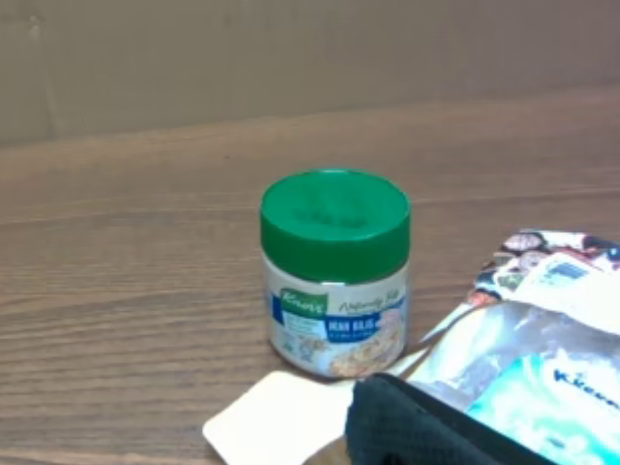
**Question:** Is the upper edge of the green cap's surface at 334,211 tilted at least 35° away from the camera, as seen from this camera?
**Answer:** Yes

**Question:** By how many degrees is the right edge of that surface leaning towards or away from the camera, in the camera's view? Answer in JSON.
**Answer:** {"direction": "towards", "degrees": 1}

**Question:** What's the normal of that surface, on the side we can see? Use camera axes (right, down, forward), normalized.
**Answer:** [-0.02, -0.79, -0.62]

